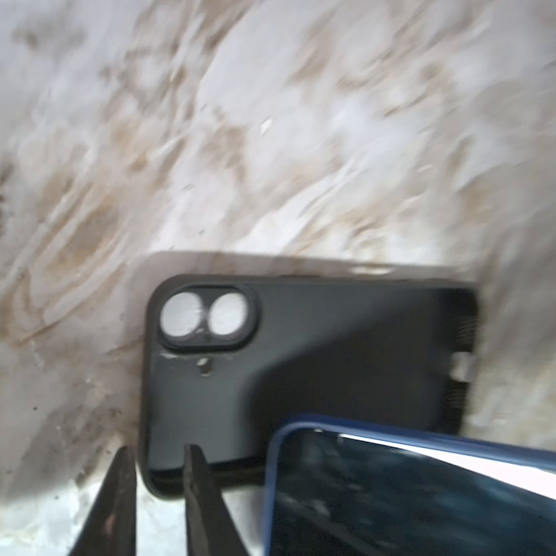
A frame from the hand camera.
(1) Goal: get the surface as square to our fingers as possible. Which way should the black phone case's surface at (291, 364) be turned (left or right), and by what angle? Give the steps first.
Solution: Normal (right, down, forward): [0.56, 0.11, -0.82]
Fingers: [-0.31, -0.43, 0.84]
Result: Turn it 15 deg left
